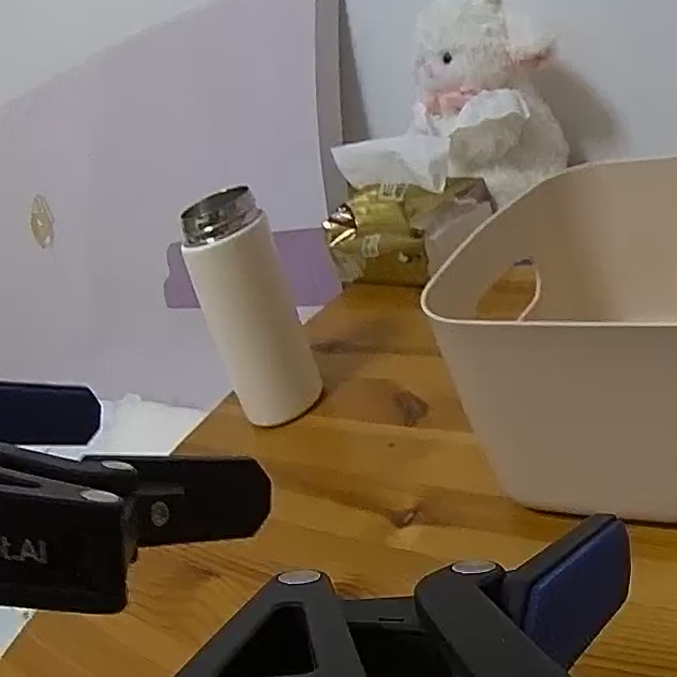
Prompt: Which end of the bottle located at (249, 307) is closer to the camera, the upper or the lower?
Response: upper

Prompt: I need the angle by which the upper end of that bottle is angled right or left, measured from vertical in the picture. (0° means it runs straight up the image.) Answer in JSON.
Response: {"direction": "left", "degrees": 21}

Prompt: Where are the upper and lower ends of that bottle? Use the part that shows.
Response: (210, 195) and (296, 416)

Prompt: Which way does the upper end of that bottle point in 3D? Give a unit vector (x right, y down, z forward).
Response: x=-0.35, y=-0.84, z=-0.41

